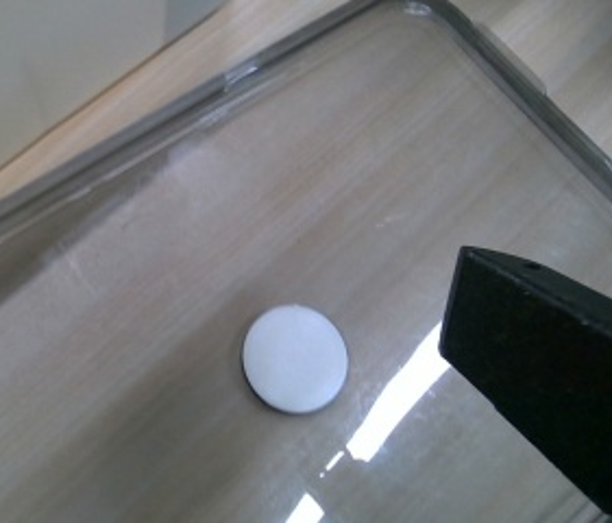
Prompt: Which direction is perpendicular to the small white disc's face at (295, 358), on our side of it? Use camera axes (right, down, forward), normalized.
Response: (0.28, -0.27, -0.92)

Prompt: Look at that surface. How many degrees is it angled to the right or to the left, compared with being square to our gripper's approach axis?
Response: To the right by 2 degrees.

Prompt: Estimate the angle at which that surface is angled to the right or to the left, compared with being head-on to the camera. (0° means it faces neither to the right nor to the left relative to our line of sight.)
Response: To the right by 15 degrees.

